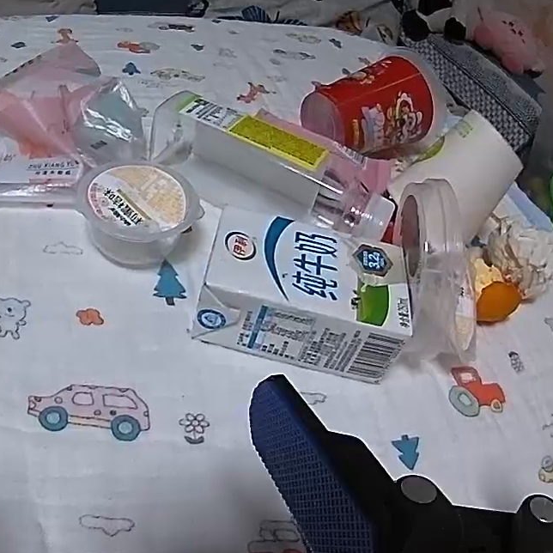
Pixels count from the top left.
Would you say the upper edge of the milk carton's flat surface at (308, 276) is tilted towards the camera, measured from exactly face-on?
No.
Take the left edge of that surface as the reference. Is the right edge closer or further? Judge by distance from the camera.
Further.
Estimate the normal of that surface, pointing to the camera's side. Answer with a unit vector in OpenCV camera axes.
x=0.25, y=-0.71, z=-0.66
